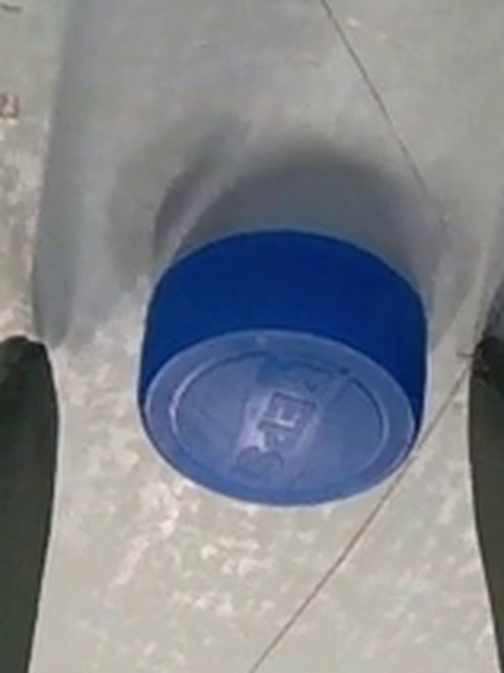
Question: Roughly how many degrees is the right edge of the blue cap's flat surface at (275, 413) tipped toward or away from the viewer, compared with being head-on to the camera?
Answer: 5 deg toward.

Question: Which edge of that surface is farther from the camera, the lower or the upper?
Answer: Lower.

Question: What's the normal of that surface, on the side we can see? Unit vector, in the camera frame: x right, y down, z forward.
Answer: x=-0.07, y=0.70, z=-0.71

